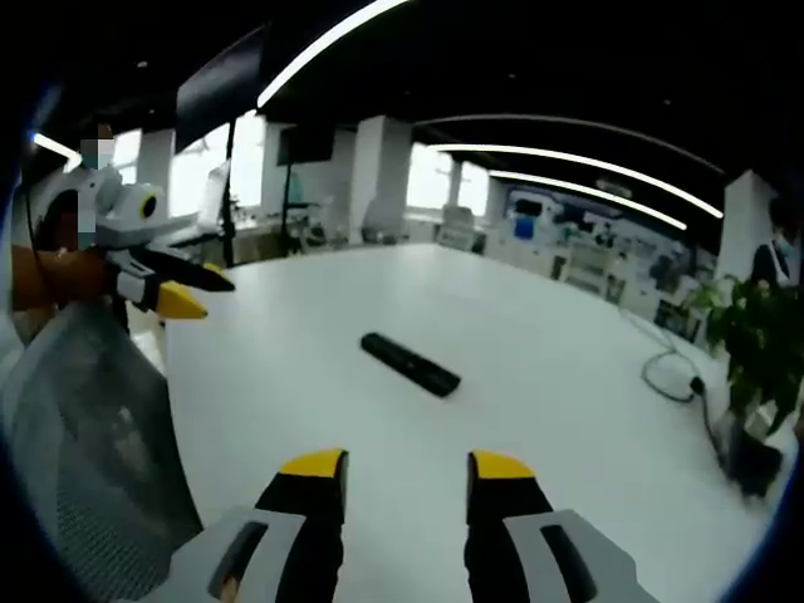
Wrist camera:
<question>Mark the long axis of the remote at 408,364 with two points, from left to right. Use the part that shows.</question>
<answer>362,337 and 456,390</answer>
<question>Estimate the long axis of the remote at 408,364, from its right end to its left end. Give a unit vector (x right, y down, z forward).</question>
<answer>[-0.74, -0.30, 0.60]</answer>
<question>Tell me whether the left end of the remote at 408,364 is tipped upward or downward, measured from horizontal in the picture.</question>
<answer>Upward</answer>
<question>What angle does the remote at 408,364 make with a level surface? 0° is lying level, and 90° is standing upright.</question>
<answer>1 degree</answer>
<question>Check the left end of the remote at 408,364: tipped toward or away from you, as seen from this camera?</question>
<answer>Away from me</answer>
